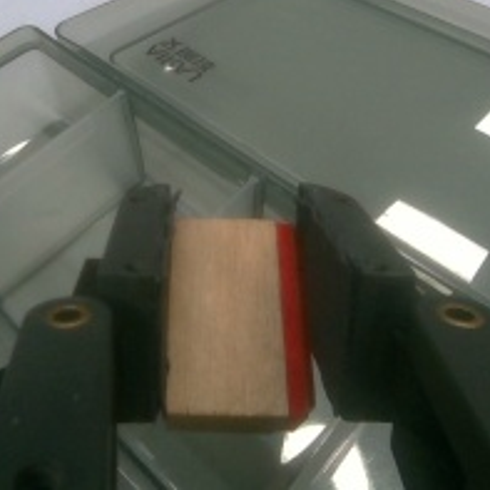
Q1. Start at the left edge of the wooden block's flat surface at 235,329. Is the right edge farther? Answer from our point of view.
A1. Yes

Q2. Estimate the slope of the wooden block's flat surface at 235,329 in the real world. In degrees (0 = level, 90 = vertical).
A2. 8 deg

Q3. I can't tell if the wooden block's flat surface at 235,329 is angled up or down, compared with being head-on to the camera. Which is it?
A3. Up

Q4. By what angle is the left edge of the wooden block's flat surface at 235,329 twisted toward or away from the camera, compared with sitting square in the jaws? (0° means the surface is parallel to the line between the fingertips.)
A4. Toward by 4 deg

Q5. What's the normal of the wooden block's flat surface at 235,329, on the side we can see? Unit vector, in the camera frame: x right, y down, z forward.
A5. [0.16, -0.53, -0.83]

